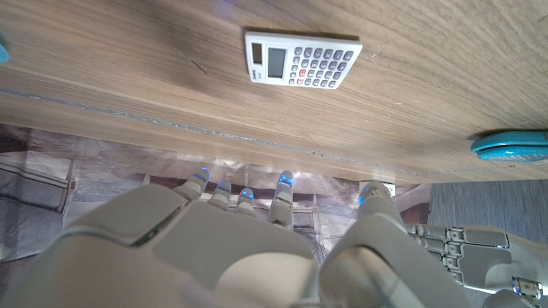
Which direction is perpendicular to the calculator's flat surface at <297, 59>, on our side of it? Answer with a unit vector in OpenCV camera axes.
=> [-0.07, 0.96, -0.29]
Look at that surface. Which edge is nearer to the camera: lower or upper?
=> Upper
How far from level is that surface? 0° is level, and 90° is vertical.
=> 4 degrees
